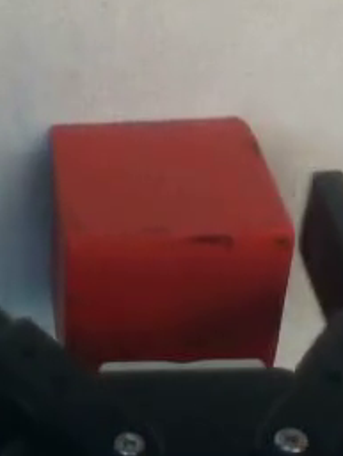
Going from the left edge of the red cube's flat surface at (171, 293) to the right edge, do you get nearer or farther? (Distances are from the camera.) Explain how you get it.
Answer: Normal (right, down, forward): [0.14, 0.49, -0.86]
Result: Farther
